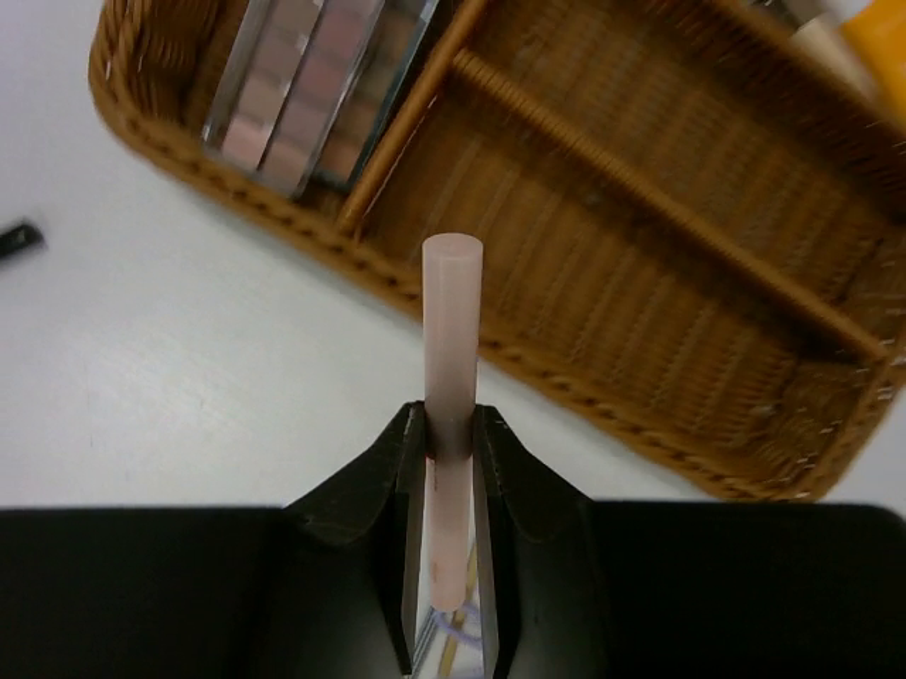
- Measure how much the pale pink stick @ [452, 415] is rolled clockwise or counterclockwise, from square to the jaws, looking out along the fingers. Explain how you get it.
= Ends: upper [455, 234]; lower [448, 611]
Axis, lower to upper (right, down, forward): [0.01, -0.85, -0.53]
Fingers: [0.00, -0.76, 0.65]
Result: 2 deg clockwise
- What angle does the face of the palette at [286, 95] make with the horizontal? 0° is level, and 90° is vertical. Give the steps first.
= Normal (right, down, forward): [0.06, 0.28, -0.96]
Up: [0.06, 0.18, -0.98]
Result: 6 deg
